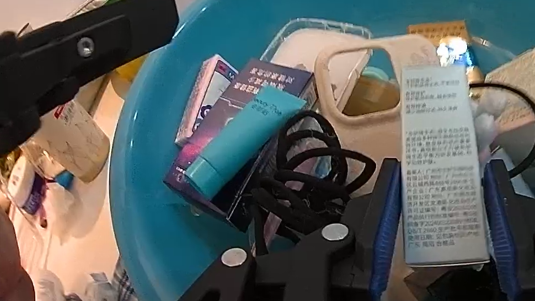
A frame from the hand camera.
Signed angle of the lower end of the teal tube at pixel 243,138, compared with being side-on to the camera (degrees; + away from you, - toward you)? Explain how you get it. Ends: lower 196,189; upper 292,87
Axis, upper to lower (right, down, forward): x=-0.63, y=0.68, z=-0.38
Result: -22
